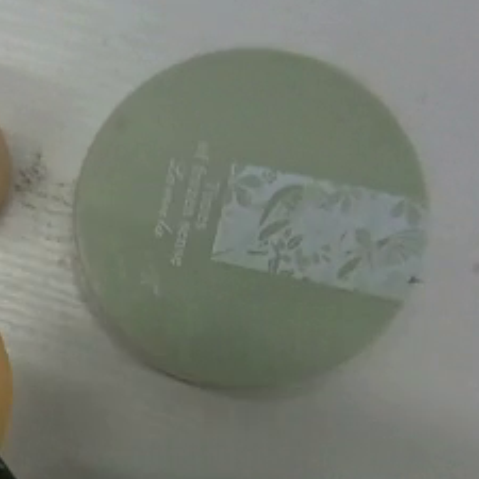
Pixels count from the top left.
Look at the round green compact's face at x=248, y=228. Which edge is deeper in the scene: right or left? Right.
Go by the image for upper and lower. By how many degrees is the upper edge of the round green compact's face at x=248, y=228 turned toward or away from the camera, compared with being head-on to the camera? Away by 8°.
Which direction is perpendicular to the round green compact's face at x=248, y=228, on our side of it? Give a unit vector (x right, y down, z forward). x=0.23, y=-0.12, z=-0.97
